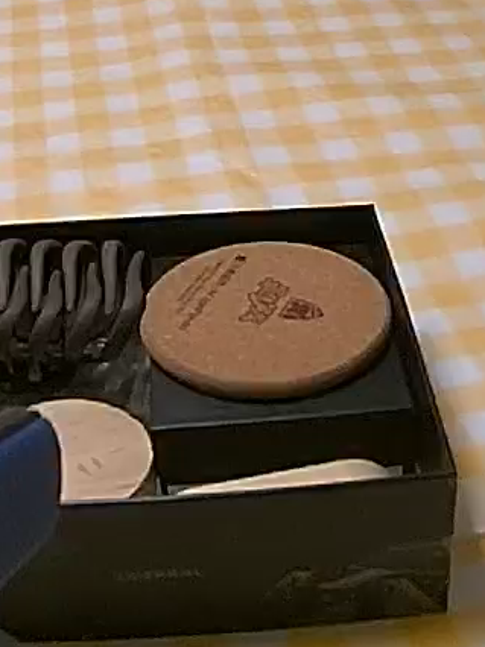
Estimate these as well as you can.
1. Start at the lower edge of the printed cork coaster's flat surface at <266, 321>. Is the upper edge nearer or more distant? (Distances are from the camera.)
more distant
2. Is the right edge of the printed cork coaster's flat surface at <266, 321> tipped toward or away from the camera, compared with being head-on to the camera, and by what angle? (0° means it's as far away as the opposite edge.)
toward by 4°
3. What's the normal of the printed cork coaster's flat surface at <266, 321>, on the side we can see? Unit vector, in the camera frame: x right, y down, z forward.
(-0.05, -0.80, -0.60)
